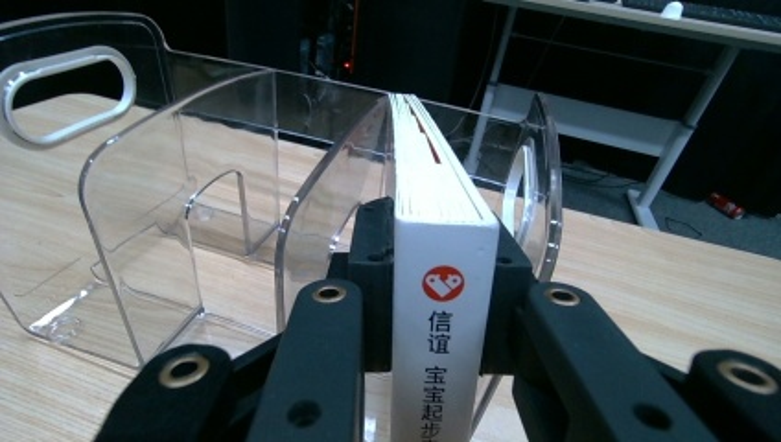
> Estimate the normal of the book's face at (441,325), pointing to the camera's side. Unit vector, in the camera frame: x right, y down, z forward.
[0.03, 0.37, -0.93]
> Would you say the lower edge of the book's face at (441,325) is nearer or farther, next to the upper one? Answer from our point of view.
farther
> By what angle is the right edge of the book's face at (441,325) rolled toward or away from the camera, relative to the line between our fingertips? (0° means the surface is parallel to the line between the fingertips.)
away by 1 degree
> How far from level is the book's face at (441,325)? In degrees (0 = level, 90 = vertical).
75 degrees
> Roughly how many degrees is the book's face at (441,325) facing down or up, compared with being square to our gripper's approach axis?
down by 4 degrees
